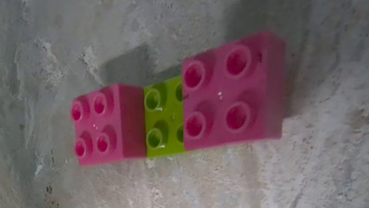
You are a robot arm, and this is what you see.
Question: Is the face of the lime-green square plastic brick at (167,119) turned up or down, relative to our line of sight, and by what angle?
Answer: Up by 4 degrees.

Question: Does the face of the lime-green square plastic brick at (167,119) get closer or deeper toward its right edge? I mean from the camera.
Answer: Closer.

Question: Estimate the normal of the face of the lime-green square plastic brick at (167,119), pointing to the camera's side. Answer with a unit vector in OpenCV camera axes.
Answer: [-0.50, -0.09, -0.86]

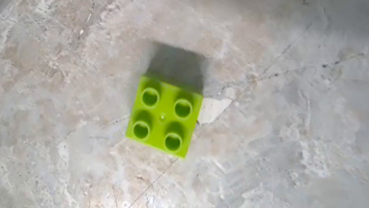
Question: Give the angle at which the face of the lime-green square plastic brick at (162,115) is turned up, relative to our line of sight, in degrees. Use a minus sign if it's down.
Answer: -15

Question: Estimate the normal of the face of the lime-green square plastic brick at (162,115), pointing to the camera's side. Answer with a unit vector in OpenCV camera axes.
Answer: [0.02, 0.22, -0.98]

